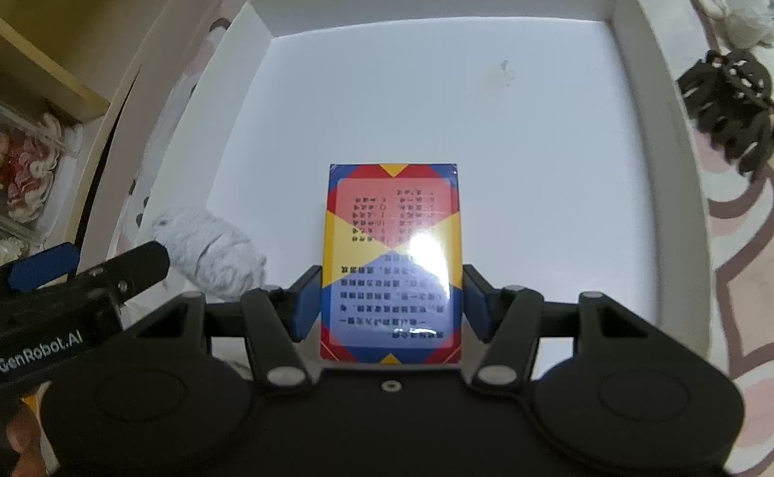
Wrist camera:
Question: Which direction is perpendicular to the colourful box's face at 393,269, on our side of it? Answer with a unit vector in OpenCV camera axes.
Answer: [-0.09, -0.23, -0.97]

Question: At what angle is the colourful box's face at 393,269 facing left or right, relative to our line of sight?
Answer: 4° left

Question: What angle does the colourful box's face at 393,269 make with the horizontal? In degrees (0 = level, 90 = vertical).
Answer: 11°

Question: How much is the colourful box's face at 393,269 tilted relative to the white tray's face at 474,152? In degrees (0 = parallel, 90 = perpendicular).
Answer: 11°

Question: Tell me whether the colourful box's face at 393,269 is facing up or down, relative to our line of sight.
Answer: Up

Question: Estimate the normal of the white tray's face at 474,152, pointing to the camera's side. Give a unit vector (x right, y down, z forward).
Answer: [-0.27, -0.26, -0.92]

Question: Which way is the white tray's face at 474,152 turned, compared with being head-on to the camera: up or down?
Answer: Up

